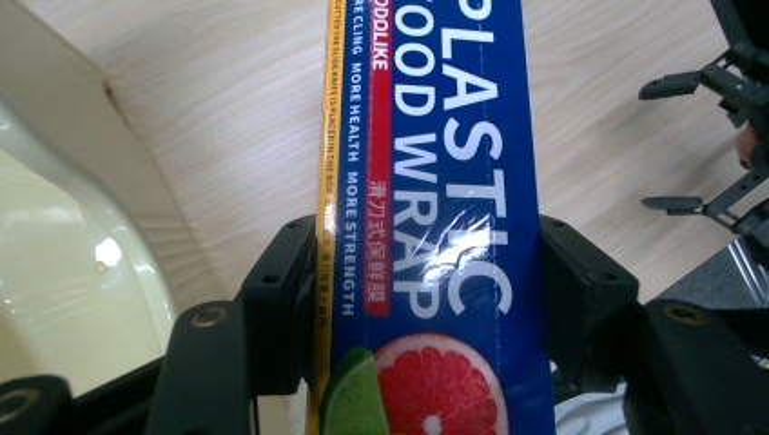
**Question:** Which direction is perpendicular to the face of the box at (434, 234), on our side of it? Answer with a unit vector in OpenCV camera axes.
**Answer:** [0.09, -0.26, -0.96]

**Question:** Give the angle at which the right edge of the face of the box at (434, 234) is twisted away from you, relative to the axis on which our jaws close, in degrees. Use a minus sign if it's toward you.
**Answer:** 5

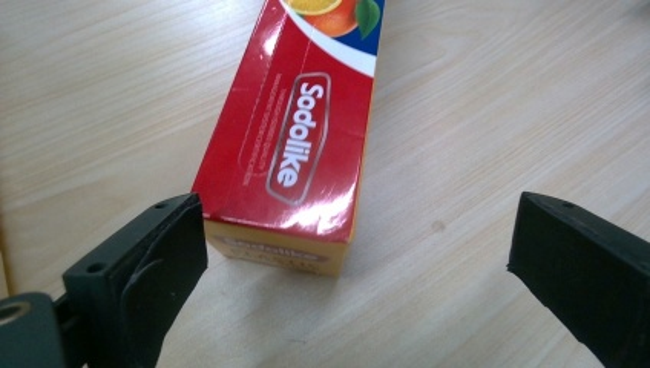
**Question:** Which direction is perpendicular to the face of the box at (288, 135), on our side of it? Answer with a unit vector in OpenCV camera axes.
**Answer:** [-0.01, -0.40, -0.92]

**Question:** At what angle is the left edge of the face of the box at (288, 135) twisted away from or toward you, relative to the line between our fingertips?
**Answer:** 0 degrees.

